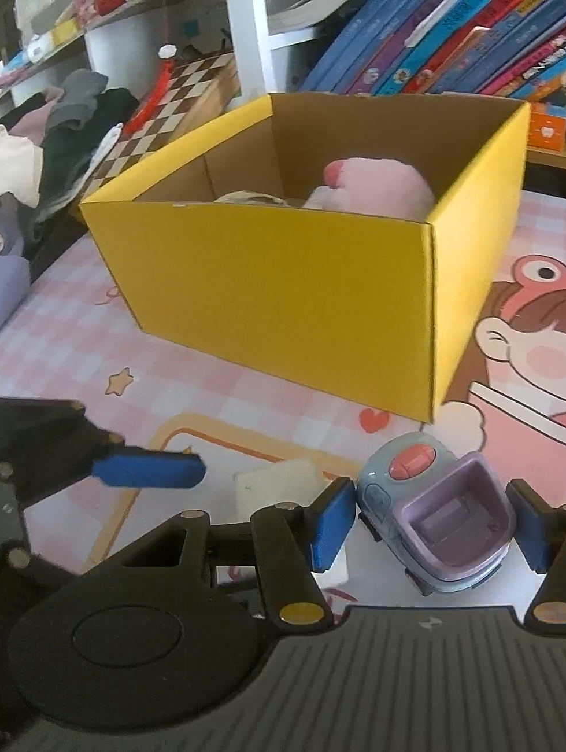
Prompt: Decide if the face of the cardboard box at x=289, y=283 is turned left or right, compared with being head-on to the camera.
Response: Left.

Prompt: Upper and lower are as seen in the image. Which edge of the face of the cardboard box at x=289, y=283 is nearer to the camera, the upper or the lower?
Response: Upper.

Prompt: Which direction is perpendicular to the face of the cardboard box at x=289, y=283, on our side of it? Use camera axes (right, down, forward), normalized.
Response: x=-0.51, y=0.73, z=-0.45

